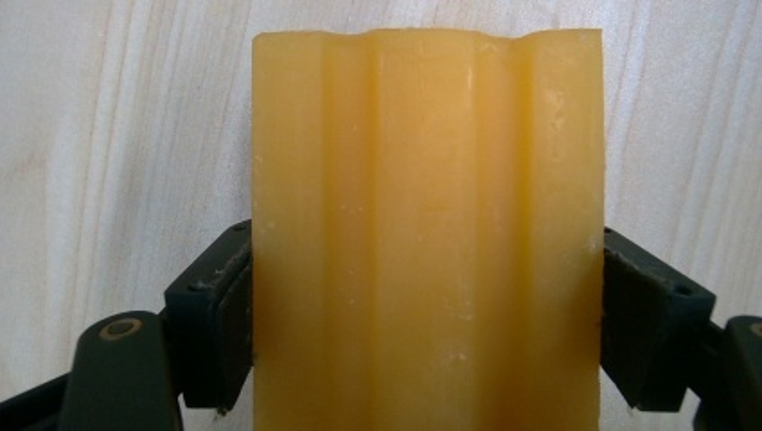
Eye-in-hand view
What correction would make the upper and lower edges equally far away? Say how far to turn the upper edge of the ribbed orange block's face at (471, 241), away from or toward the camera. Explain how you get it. Normal (right, down, forward): [0.06, 0.05, -1.00]
Result: turn it away from the camera by 7°
